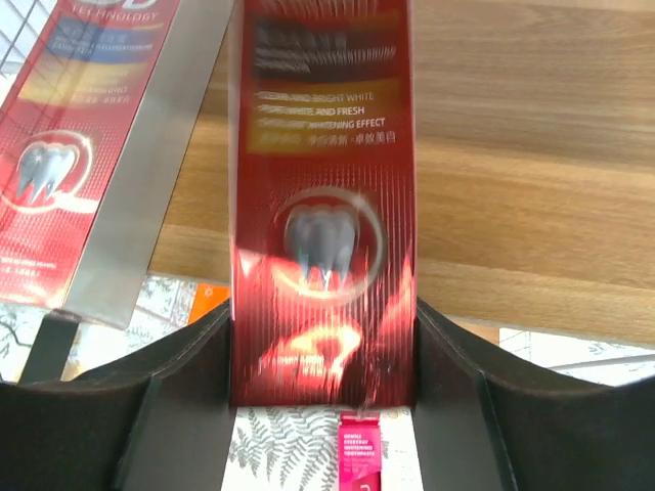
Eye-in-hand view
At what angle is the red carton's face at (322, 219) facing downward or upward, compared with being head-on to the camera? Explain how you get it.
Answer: Normal (right, down, forward): (0.01, -0.07, -1.00)
Result: 8 degrees up.
